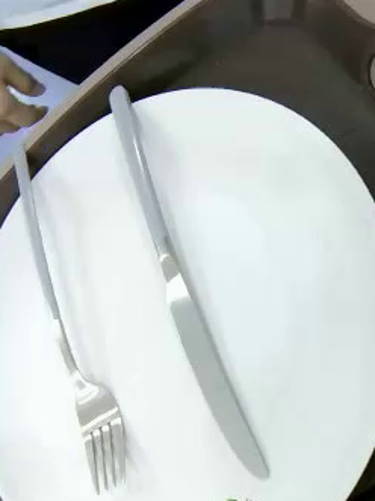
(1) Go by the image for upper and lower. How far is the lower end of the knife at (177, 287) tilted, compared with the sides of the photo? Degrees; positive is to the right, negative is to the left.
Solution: 20
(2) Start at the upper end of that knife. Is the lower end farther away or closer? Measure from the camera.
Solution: Closer.
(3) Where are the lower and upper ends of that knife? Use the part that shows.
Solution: (257, 481) and (115, 87)
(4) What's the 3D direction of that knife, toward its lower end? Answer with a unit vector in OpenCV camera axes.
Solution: [0.33, 0.86, -0.39]
